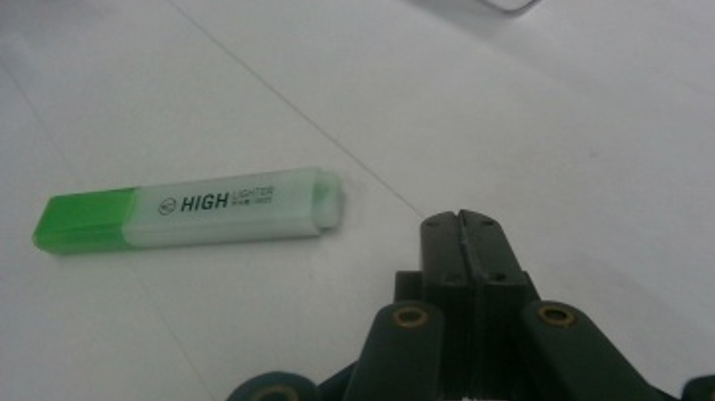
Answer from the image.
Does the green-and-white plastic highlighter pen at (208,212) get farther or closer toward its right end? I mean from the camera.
Closer
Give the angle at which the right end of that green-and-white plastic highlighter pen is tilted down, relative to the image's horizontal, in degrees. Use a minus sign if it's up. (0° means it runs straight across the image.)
-6
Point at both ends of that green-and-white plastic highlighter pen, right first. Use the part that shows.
(342,198) and (32,230)
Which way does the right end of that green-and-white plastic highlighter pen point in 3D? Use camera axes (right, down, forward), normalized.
[0.96, -0.10, -0.27]
